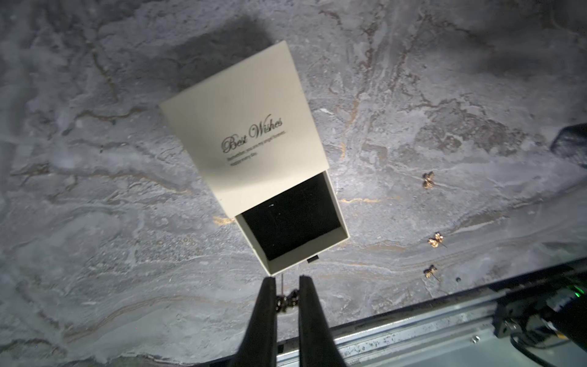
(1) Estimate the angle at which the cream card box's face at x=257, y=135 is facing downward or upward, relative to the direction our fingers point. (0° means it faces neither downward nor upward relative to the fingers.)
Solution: 7° upward
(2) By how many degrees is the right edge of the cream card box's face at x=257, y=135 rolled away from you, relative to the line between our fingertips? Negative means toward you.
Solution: 9
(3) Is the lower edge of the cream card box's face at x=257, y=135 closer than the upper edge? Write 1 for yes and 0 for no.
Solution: 0
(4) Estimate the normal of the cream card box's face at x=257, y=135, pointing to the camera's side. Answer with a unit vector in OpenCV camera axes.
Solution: [0.18, 0.38, -0.91]
